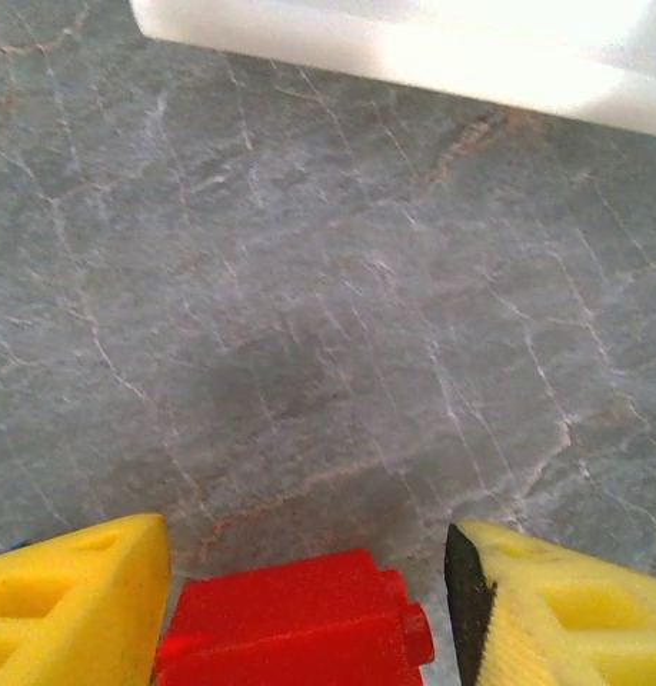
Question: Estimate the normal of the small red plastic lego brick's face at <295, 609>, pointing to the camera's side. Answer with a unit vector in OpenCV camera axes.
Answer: x=-0.16, y=-0.99, z=0.00

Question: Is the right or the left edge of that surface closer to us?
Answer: right

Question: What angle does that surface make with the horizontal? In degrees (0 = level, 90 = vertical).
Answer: 88 deg

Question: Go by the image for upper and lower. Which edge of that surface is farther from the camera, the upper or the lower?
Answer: upper

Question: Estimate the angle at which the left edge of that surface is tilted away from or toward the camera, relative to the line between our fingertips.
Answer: 8 deg away

